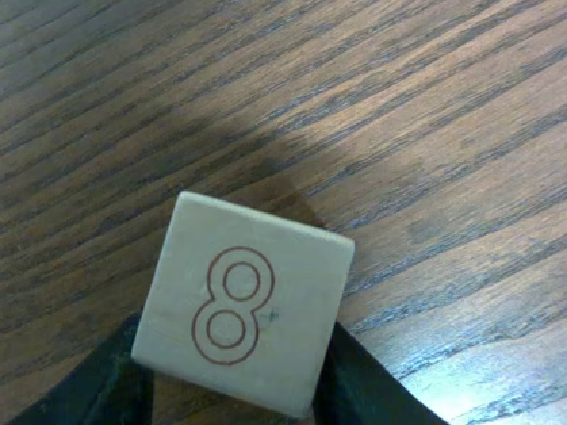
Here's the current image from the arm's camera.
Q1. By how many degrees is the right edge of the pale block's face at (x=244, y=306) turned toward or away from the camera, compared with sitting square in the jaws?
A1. 4 degrees toward the camera.

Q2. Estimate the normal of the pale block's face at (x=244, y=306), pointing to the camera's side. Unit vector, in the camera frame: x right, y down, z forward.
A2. (0.05, -0.07, -1.00)

